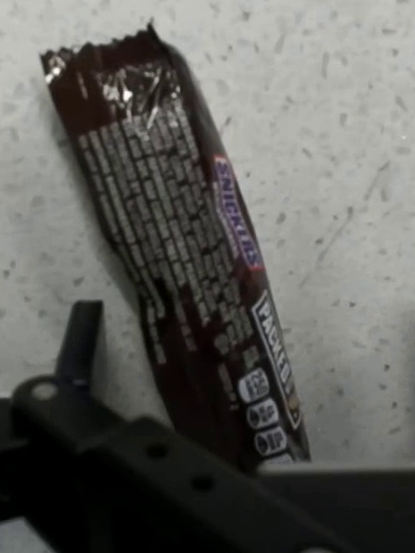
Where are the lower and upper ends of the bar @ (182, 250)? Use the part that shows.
(262, 475) and (104, 29)
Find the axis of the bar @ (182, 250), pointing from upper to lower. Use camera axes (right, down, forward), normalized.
x=0.31, y=0.90, z=0.30
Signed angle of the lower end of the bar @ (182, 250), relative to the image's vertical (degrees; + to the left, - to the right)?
-19
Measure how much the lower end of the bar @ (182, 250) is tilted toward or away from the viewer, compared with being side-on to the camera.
Away from the viewer by 17 deg
